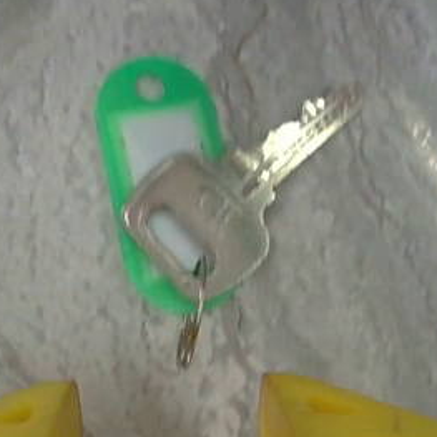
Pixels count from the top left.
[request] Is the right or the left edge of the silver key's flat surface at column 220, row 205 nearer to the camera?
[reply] the left edge
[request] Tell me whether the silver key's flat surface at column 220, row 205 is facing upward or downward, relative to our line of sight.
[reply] upward
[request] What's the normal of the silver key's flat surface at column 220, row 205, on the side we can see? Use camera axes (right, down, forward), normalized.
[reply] (0.15, -0.22, -0.96)
